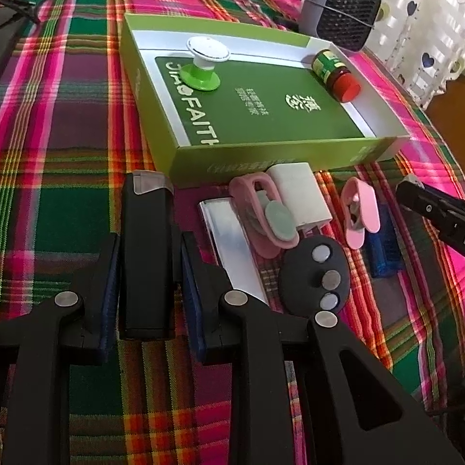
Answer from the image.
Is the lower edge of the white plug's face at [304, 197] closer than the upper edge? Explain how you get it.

Normal (right, down, forward): [0.40, -0.37, -0.84]
Result: yep

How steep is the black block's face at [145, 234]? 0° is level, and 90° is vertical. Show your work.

Normal (right, down, forward): [0.30, -0.42, -0.86]
Up: [0.38, -0.42, -0.82]
Result: 5 degrees

